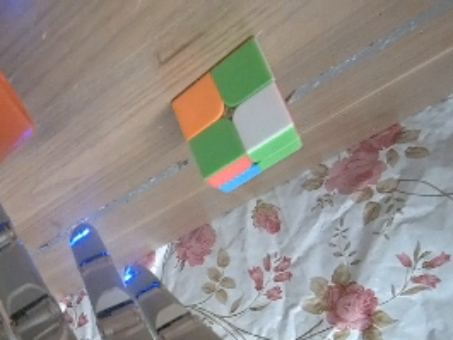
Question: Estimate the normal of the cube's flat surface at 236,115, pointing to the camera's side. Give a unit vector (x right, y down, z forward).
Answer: (-0.23, -0.18, -0.96)

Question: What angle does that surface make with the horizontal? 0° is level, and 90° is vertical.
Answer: 90°

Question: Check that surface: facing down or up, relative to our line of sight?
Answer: up

